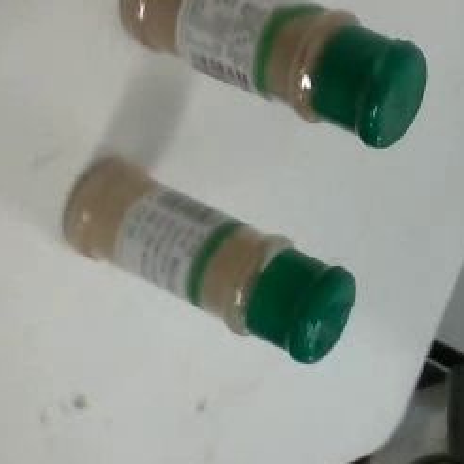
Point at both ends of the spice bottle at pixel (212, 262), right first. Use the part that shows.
(341, 333) and (74, 186)

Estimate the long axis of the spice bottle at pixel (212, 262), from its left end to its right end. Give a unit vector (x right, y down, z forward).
(0.78, 0.43, -0.46)

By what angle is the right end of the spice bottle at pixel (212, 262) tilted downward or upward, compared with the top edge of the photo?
down by 29°

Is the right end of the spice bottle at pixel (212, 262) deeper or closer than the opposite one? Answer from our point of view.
closer

